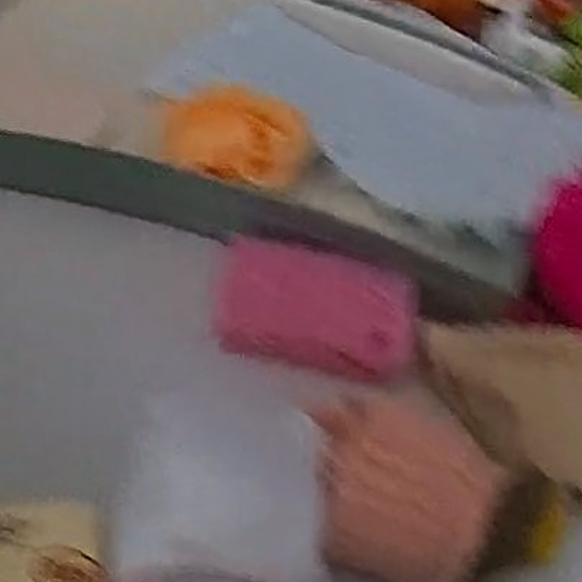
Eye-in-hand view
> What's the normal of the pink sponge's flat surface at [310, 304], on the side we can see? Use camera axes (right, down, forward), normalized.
[0.16, -0.59, -0.79]
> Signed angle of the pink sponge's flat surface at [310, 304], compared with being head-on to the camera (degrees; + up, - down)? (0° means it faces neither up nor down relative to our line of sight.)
36
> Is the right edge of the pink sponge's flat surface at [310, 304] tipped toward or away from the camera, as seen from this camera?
away
